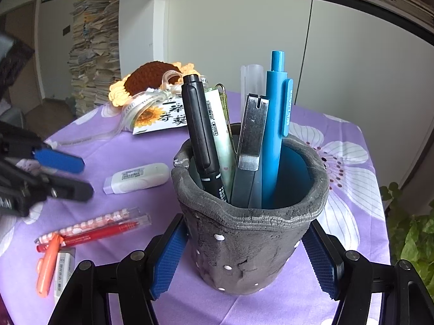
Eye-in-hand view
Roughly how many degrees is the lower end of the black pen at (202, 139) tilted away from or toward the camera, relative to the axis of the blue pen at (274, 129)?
Toward by 5 degrees.
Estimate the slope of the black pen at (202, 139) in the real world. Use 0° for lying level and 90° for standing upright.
66 degrees.
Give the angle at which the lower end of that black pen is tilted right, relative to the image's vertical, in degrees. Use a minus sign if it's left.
13
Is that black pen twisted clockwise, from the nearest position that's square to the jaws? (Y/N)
N
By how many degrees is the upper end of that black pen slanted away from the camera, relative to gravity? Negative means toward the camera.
22
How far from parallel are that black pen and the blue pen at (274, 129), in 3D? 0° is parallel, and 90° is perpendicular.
14 degrees.
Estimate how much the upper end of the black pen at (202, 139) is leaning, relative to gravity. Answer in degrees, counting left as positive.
11
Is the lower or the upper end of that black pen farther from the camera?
Lower.
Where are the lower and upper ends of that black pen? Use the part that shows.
(218, 203) and (189, 74)
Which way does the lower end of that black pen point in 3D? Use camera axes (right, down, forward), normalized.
(0.21, 0.93, 0.29)
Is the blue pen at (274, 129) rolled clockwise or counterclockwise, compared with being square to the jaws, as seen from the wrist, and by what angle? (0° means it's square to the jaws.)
Clockwise by 4 degrees.
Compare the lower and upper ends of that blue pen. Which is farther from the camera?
Lower.
